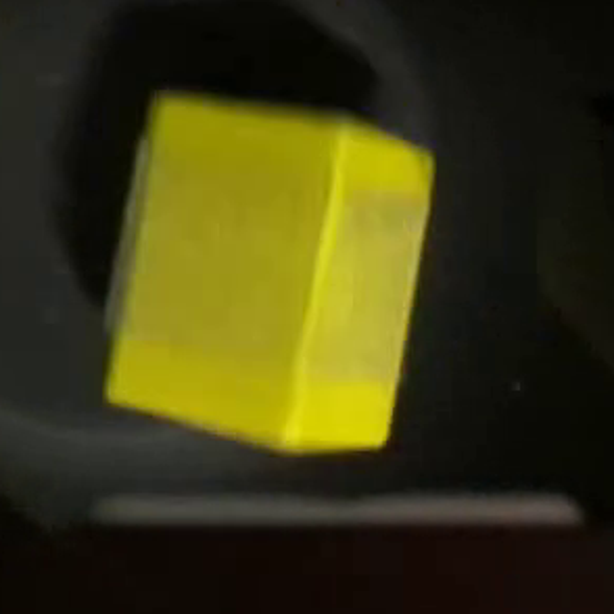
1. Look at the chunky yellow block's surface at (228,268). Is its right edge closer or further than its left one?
Closer.
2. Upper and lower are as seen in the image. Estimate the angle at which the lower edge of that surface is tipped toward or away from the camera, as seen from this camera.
Away from the camera by 6 degrees.
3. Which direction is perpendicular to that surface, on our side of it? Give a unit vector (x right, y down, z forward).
[-0.30, 0.13, -0.95]
